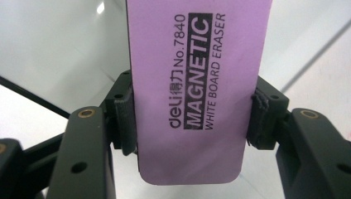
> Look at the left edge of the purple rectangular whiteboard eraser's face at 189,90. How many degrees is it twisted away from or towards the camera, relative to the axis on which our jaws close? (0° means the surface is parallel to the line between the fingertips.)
1° towards
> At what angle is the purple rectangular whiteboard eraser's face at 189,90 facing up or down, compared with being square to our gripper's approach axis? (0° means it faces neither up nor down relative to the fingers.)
2° down
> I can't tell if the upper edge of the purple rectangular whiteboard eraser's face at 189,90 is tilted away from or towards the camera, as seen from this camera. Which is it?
Towards
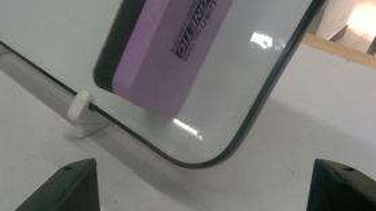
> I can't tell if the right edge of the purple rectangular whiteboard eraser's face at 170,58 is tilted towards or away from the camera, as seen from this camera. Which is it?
Away
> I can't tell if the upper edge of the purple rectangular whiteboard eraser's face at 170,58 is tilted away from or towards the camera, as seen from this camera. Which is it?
Towards
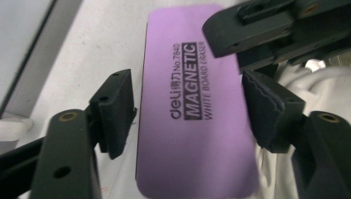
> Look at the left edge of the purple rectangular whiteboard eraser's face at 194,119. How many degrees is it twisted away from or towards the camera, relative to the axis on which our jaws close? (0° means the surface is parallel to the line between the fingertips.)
3° away
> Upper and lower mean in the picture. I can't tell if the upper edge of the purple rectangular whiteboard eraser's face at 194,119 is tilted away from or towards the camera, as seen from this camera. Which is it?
Away
